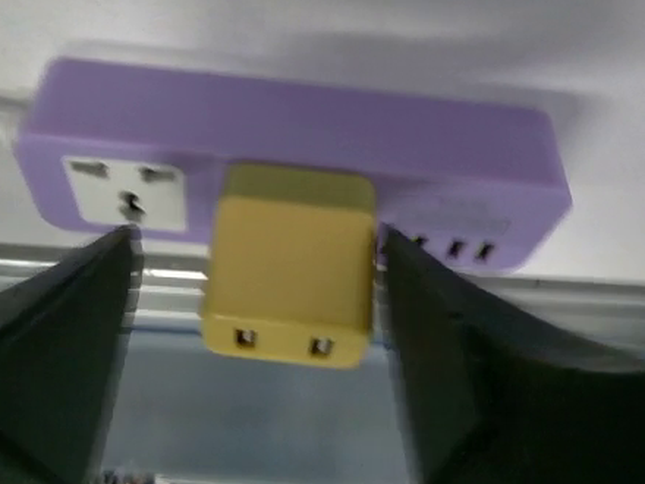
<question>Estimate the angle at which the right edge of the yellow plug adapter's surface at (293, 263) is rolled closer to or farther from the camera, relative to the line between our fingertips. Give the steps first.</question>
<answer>Normal (right, down, forward): [0.10, -0.41, -0.91]
Line between the fingertips: [1.00, 0.00, 0.07]
Result: 2° farther from the camera</answer>
